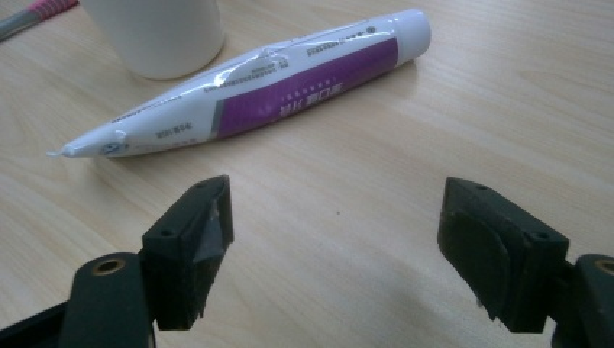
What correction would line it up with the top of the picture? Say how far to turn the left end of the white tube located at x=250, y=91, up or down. Turn it 19° up
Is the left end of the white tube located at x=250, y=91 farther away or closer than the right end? Closer
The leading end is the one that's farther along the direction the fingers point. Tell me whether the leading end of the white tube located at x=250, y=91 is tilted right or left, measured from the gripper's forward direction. Right
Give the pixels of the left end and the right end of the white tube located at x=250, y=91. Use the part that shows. x=54, y=161 and x=429, y=29
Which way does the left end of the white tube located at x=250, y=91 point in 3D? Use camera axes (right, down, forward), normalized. x=-0.91, y=0.38, z=-0.19
